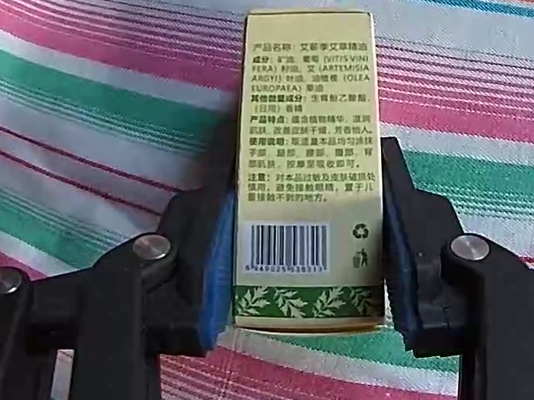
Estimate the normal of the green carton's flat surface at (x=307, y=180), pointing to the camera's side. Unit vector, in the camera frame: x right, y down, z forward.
x=-0.13, y=-0.17, z=-0.98
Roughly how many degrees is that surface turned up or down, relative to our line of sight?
12 degrees up.
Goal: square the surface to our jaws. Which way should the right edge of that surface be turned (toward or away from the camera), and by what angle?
Turn it 3 degrees away from the camera.
